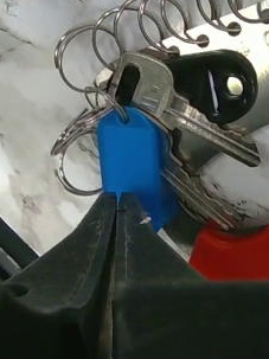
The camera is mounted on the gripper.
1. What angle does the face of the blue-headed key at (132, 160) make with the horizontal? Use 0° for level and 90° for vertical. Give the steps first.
Normal (right, down, forward): x=-0.32, y=0.33, z=-0.89
Up: x=-0.46, y=0.35, z=-0.81
Result: 9 deg
